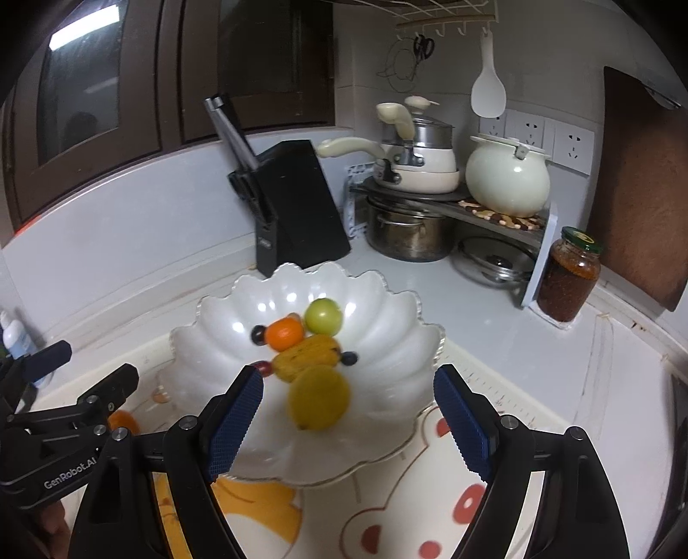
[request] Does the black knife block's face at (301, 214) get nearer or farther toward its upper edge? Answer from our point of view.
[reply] Nearer.
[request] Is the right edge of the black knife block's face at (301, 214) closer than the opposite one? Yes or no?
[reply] No.
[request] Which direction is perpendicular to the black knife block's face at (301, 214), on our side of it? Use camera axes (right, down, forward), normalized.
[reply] [0.66, 0.38, -0.64]
